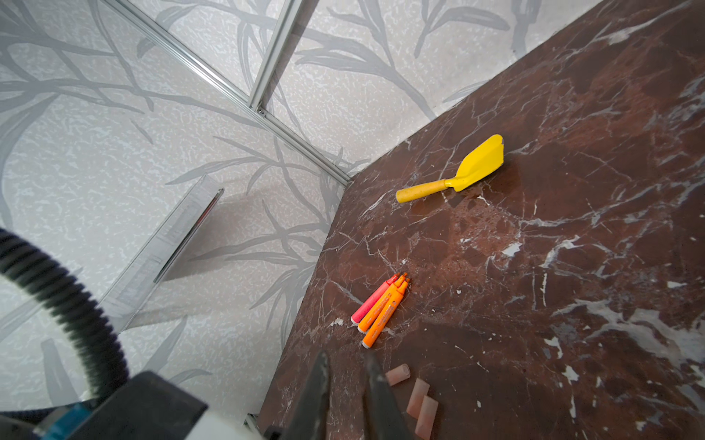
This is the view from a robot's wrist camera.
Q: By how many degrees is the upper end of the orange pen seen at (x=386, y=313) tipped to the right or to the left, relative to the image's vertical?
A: Right by 33°.
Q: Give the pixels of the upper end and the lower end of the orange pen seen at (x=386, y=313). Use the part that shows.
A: (x=407, y=281) and (x=364, y=347)
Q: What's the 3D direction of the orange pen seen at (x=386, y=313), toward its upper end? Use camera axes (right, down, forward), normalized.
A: [0.56, -0.83, 0.00]
